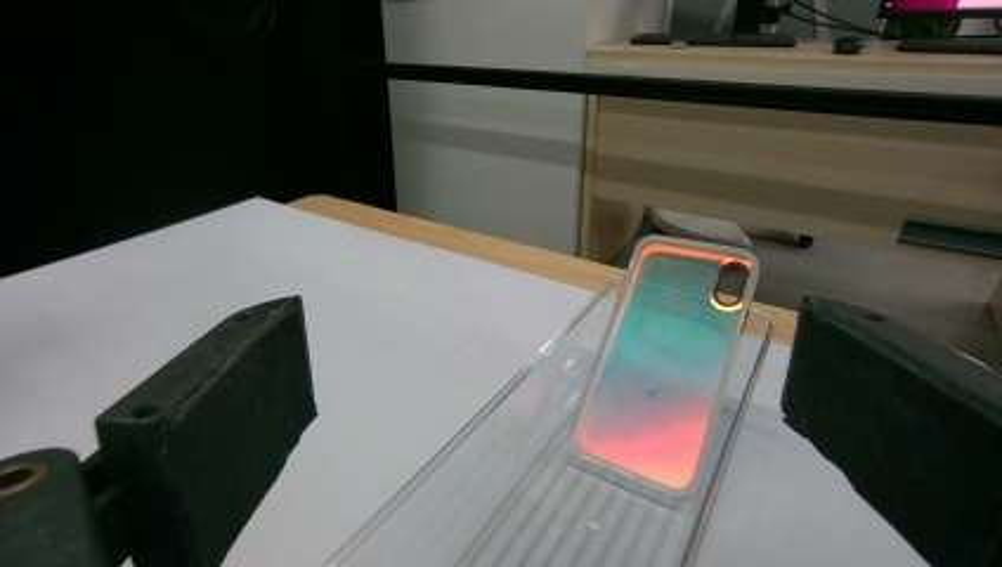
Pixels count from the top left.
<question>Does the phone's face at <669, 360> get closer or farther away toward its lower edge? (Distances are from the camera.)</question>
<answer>closer</answer>
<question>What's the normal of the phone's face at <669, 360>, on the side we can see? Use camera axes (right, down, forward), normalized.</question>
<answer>x=-0.32, y=-0.38, z=-0.87</answer>
